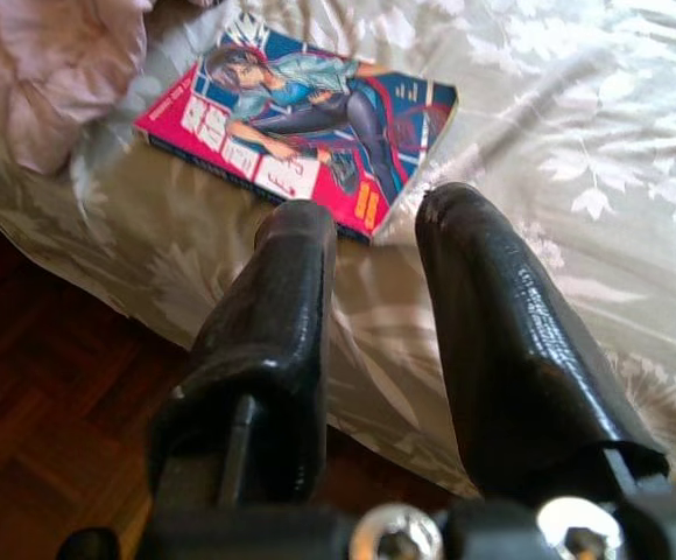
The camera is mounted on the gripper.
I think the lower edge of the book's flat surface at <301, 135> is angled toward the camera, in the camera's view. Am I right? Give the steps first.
Normal (right, down, forward): x=-0.05, y=-0.45, z=-0.89
Result: yes
